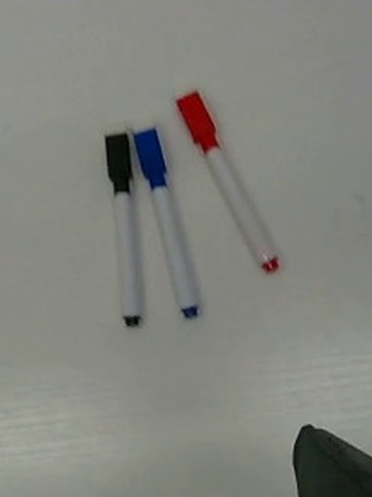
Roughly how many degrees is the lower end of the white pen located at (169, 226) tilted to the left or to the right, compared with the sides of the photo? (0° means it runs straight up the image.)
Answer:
14 degrees right.
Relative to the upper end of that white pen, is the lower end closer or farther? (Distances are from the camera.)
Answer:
Closer.
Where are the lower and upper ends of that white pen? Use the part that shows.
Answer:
(193, 318) and (145, 130)
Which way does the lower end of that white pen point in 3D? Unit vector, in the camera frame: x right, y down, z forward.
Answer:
(0.25, 0.94, -0.24)
